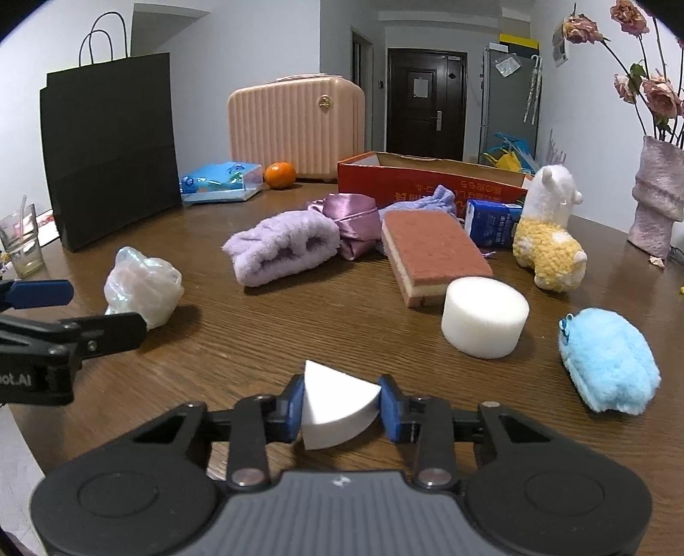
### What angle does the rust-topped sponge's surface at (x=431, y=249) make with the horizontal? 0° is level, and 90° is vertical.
13°

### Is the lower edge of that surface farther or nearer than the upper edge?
nearer

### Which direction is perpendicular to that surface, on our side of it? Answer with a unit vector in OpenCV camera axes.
[0.00, -0.75, -0.66]

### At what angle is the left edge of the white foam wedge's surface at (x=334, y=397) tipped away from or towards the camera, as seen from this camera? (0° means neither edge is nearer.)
7° towards

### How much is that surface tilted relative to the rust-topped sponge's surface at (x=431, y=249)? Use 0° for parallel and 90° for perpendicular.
8°

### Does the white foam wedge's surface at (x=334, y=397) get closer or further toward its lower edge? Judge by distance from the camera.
closer

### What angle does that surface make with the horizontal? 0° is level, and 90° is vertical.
13°

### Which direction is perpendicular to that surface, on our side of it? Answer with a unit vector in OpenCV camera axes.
[0.13, -0.78, -0.61]

